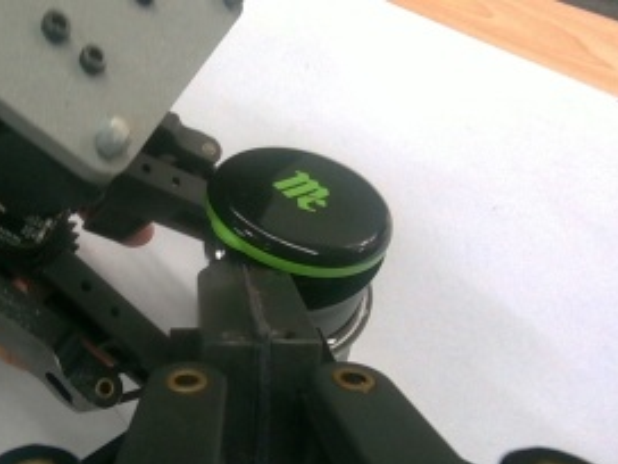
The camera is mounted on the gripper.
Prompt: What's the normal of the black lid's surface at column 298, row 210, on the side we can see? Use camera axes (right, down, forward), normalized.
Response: [0.14, -0.68, -0.72]

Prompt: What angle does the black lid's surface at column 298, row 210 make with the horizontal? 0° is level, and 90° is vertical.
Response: 8 degrees

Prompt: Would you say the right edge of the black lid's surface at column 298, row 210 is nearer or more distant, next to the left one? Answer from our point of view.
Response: more distant

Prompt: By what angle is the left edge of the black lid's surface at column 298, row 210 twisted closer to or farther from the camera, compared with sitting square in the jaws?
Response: farther from the camera by 2 degrees

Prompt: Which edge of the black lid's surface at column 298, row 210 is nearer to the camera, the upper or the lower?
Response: the lower edge

